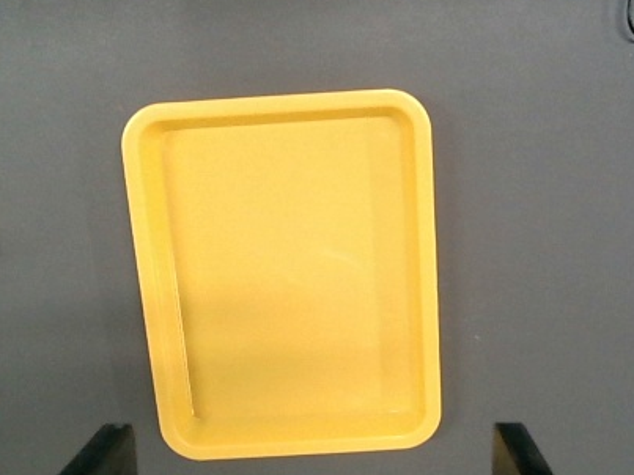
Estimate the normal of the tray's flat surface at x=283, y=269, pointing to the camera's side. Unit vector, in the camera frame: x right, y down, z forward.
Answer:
x=-0.05, y=0.21, z=-0.98
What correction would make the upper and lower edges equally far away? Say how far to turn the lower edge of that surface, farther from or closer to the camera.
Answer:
Turn it 15° closer to the camera
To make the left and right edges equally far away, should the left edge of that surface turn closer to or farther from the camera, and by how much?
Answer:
Turn it 6° closer to the camera
